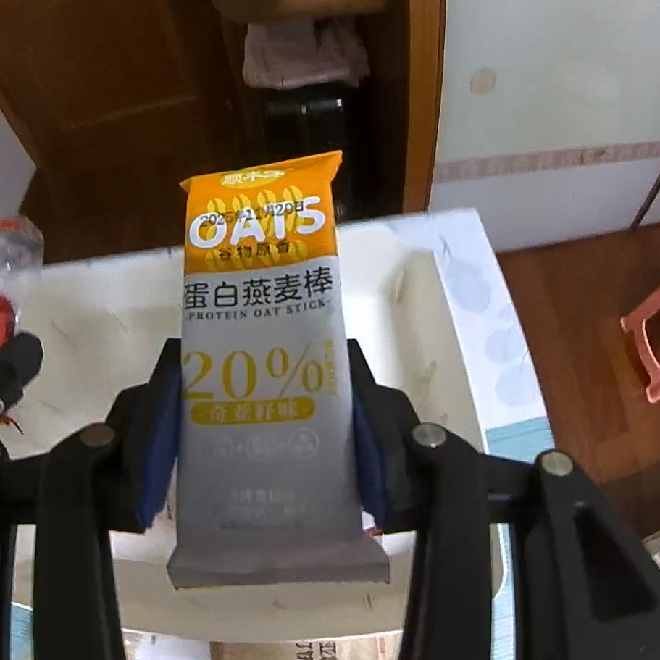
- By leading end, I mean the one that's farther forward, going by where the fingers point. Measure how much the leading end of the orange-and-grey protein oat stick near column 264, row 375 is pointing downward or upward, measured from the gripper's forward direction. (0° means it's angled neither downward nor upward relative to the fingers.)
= 45° up
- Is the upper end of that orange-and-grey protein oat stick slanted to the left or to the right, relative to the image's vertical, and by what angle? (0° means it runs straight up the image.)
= 2° left
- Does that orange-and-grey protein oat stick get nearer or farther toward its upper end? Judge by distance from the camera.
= farther
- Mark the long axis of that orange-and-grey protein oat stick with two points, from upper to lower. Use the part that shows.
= column 258, row 153 and column 270, row 593
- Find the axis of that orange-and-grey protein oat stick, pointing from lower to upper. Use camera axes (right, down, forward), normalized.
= (-0.09, -0.95, 0.30)
